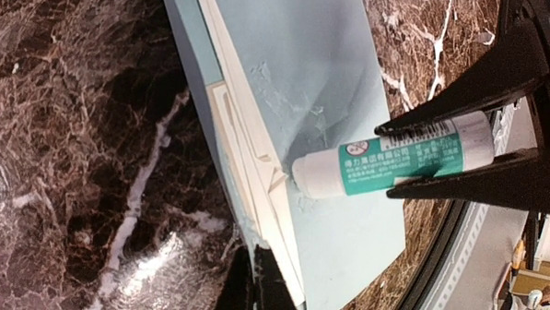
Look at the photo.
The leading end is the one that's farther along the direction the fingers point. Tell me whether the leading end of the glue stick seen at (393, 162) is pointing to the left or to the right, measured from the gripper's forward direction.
Left.
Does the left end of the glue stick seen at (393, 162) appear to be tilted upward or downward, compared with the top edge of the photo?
Down.
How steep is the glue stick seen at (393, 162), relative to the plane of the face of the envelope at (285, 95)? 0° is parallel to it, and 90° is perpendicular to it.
54°.
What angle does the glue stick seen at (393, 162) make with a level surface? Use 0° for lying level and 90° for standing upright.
54°.
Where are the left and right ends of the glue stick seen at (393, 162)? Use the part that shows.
(294, 181) and (492, 135)
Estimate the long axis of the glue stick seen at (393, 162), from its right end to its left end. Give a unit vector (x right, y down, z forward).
(-0.90, 0.17, 0.39)
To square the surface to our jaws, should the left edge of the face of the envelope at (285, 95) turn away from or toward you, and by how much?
Turn it away from me by 31°.
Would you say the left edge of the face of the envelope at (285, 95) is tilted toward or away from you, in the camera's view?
Toward.
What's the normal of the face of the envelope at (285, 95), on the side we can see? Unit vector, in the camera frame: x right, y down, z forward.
(0.57, 0.14, -0.81)
